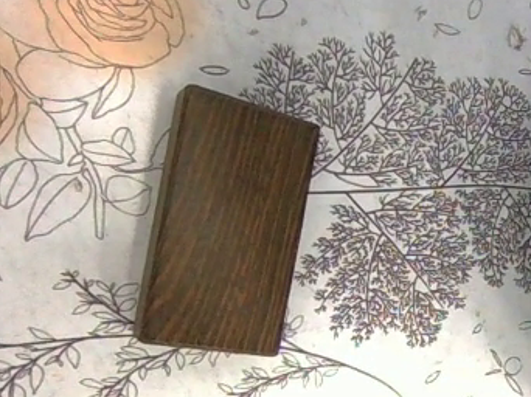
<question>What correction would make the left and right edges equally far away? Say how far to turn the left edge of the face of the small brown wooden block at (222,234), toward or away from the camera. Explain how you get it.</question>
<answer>Normal (right, down, forward): [0.18, -0.04, -0.98]
Result: Turn it away from the camera by 7 degrees.</answer>
